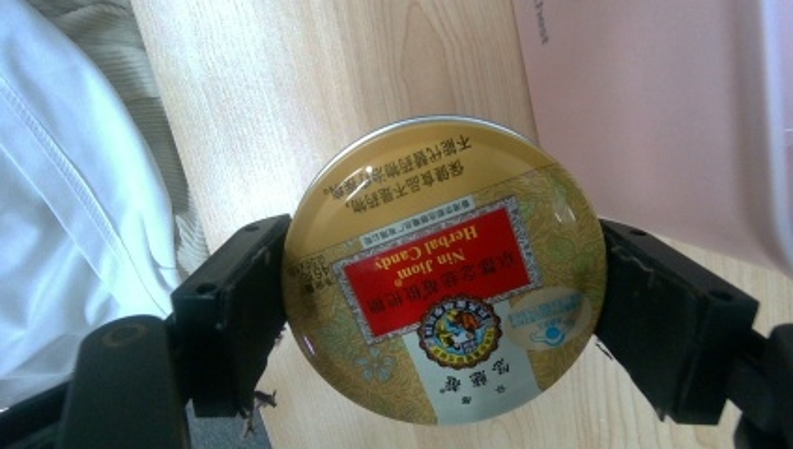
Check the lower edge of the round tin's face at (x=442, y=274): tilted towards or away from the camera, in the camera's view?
away from the camera
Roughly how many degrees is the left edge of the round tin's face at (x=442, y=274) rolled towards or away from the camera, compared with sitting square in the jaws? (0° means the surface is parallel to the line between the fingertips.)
2° away from the camera
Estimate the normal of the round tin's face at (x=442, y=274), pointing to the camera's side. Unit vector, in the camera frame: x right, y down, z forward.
[-0.02, 0.19, -0.98]
